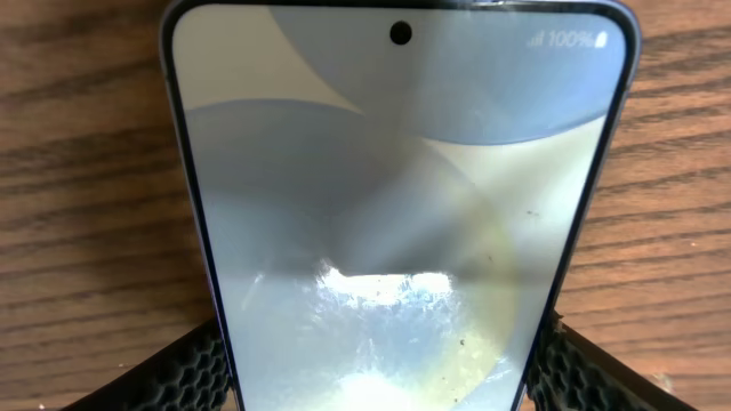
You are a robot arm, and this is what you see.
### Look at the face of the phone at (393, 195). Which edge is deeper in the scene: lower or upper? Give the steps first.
Normal (right, down, forward): x=0.00, y=0.46, z=-0.89
Result: lower

